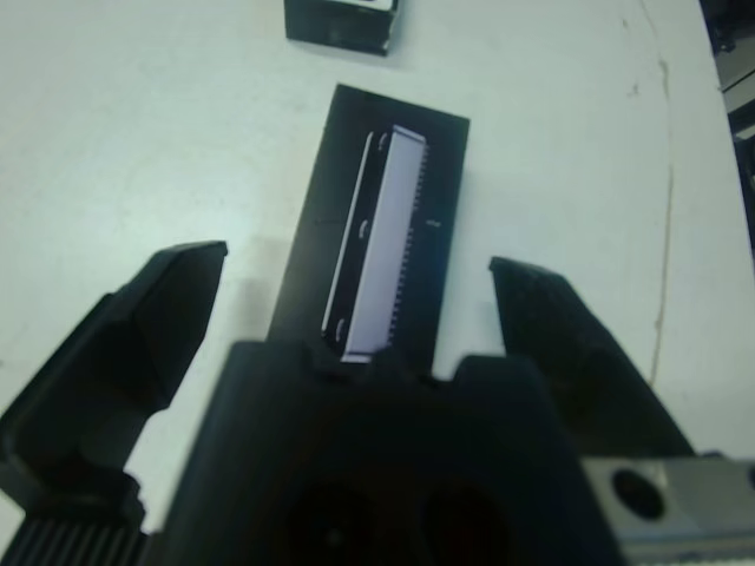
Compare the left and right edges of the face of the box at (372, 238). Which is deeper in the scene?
Right.
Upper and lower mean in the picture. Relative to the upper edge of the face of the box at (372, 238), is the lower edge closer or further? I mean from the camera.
Closer.
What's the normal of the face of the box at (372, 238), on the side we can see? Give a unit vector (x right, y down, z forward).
(0.18, -0.23, -0.96)
